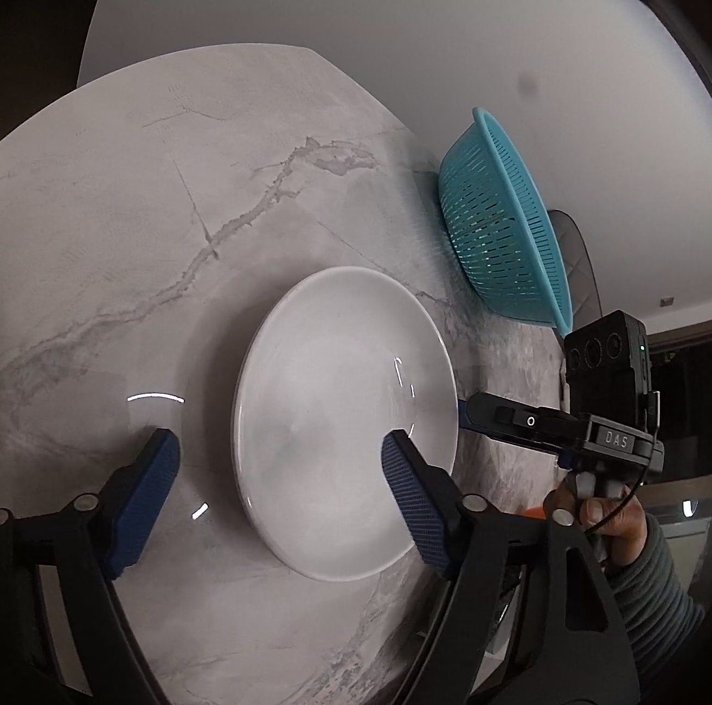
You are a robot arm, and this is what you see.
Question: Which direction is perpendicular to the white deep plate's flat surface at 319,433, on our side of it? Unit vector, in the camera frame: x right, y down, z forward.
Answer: (0.71, -0.13, -0.69)

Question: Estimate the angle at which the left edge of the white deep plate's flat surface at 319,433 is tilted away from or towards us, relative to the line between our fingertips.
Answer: towards us by 32°

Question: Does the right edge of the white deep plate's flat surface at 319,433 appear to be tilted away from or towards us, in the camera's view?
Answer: away from us

